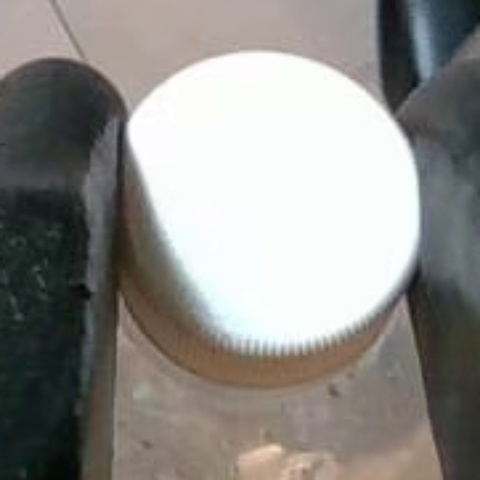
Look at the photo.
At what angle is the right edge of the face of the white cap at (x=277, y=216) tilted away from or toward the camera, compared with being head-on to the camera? away from the camera by 5°
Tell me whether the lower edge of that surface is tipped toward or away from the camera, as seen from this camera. toward the camera
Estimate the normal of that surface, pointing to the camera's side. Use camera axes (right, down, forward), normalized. [0.04, -0.38, -0.93]
